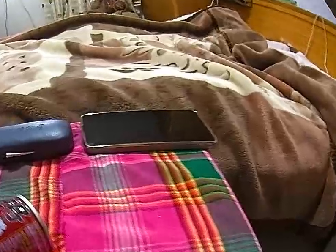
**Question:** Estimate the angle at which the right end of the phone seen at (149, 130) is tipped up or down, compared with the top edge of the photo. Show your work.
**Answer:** Ends: right (215, 129); left (82, 136)
Result: 3 deg up

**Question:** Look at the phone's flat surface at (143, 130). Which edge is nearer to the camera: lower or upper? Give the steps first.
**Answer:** Normal (right, down, forward): [0.13, -0.84, -0.52]
Result: lower

